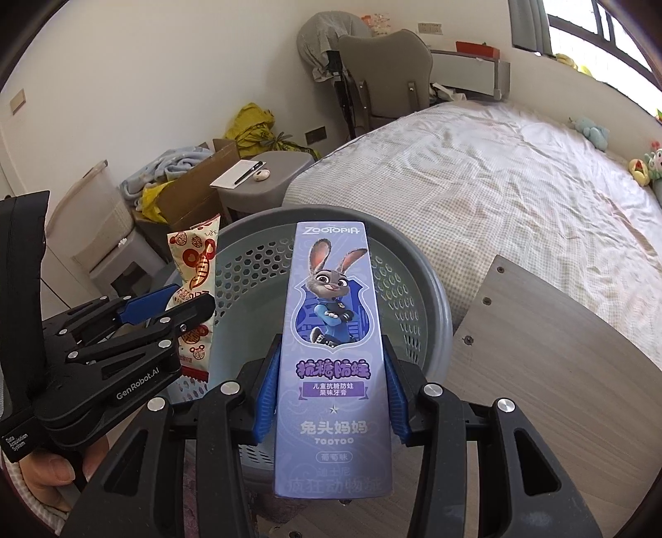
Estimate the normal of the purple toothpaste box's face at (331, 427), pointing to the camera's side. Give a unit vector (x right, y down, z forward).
[0.02, -0.70, -0.71]
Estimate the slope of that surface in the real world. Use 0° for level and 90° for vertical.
12 degrees
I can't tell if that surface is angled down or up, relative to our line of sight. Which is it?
Up
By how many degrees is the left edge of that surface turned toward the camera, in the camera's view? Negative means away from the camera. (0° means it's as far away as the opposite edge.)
1
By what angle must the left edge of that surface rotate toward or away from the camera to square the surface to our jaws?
Turn it 1 degree away from the camera
